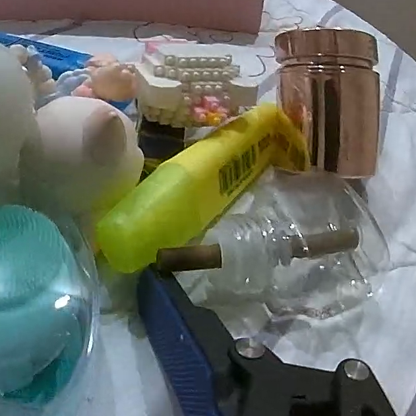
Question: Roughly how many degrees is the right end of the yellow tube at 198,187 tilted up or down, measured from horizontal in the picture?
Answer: up by 37°

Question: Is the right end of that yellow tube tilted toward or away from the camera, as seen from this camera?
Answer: away

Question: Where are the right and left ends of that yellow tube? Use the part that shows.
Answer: 287,115 and 104,254

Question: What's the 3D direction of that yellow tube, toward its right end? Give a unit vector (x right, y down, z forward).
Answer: (0.61, -0.48, 0.63)

